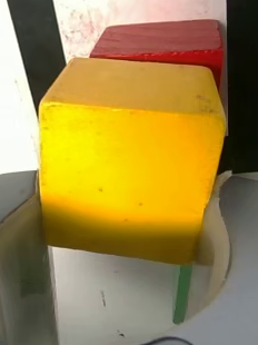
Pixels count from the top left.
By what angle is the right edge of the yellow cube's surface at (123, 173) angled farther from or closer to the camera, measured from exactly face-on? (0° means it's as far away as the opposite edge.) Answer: Closer to the camera by 5 degrees
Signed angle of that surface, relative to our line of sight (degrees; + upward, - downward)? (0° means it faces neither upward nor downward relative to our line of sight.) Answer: -23
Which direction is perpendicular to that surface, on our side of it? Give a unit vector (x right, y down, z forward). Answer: x=-0.07, y=0.39, z=-0.92
